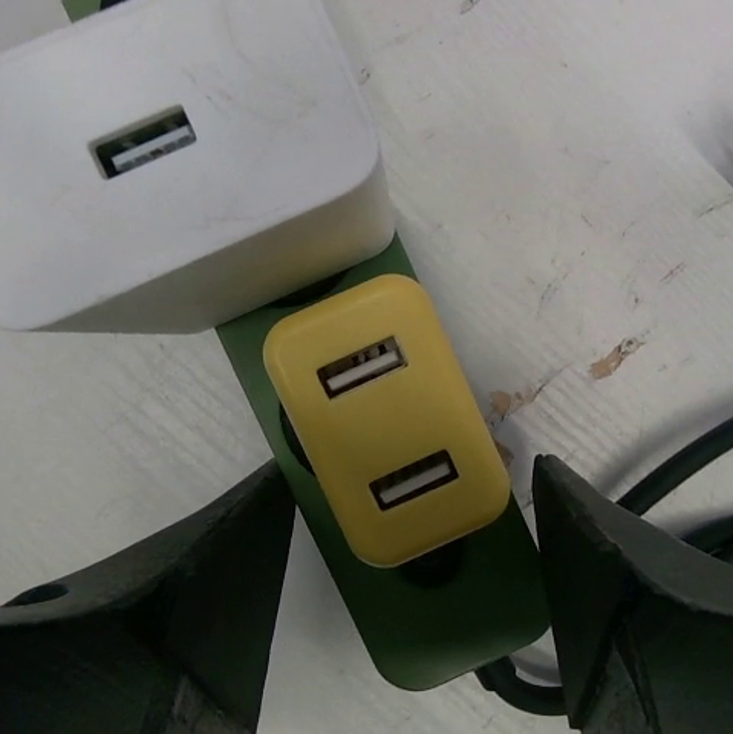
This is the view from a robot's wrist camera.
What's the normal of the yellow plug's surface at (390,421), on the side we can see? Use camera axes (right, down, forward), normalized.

(-0.07, 0.04, -1.00)

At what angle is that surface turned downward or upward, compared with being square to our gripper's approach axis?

Up by 45 degrees.

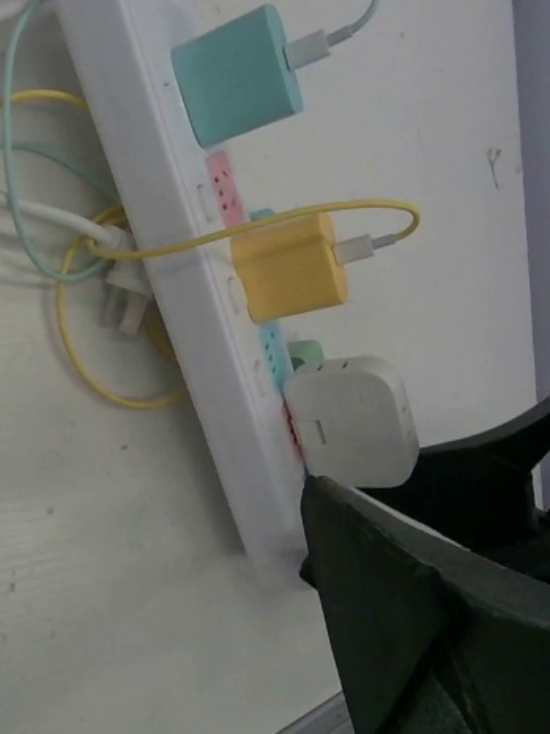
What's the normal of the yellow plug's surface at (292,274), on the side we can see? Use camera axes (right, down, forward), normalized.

(-0.13, 0.42, -0.90)

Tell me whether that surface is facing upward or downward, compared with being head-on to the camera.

Down.

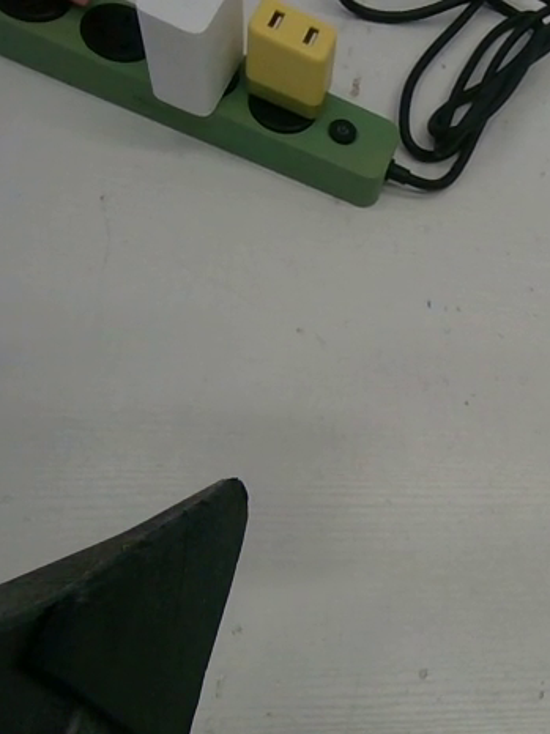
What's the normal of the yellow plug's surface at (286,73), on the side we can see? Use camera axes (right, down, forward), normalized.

(-0.31, 0.88, -0.37)

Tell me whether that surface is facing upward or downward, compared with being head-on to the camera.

Down.

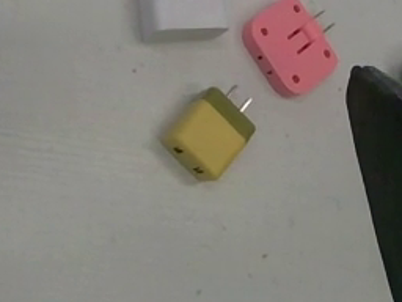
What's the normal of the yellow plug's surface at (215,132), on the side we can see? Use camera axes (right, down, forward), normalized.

(0.38, -0.11, -0.92)

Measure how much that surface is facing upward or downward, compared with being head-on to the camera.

Up by 8 degrees.

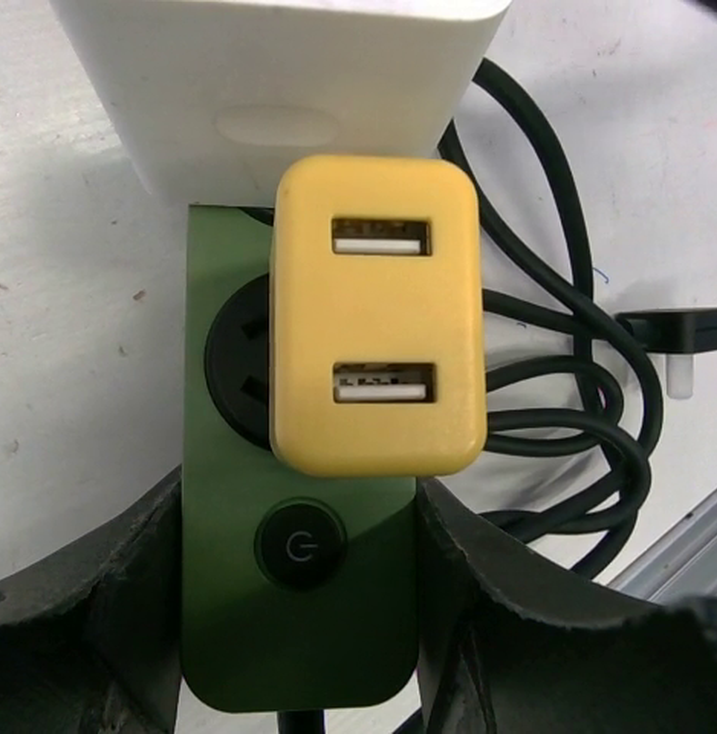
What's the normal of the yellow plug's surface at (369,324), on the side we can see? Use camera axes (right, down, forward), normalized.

(0.12, -0.08, -0.99)

